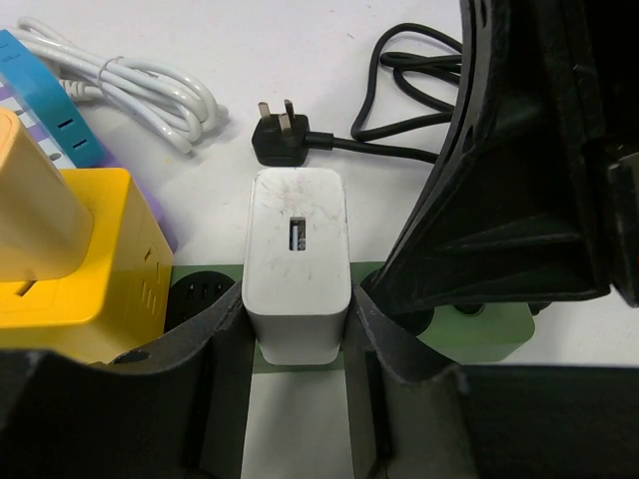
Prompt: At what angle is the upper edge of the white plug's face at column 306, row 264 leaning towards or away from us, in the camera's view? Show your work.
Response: Normal (right, down, forward): x=0.05, y=-0.55, z=-0.83
Result: Away by 30 deg.

